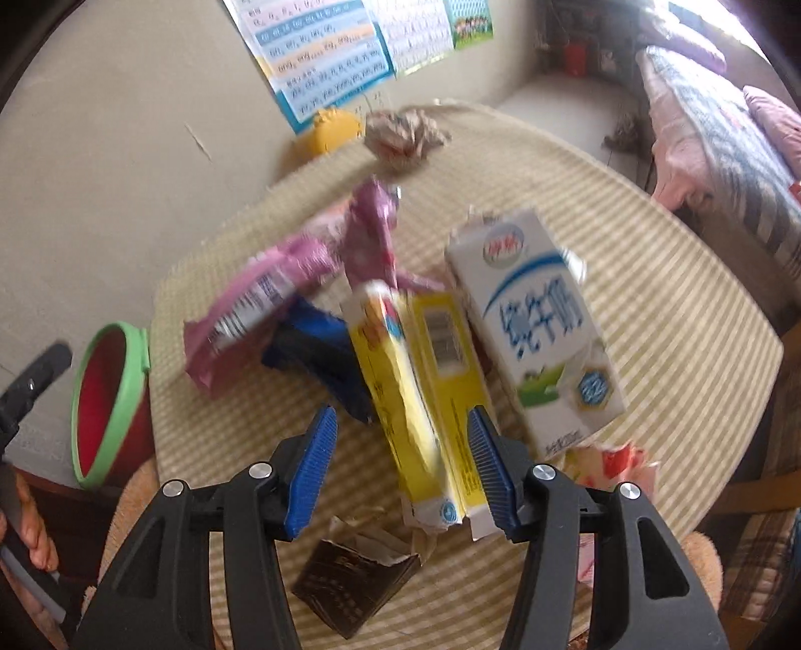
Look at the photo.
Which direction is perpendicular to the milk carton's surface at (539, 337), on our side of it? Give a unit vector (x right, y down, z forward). [-0.15, -0.07, -0.99]
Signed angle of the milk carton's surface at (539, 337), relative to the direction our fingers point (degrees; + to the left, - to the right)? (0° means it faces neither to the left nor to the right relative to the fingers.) 9
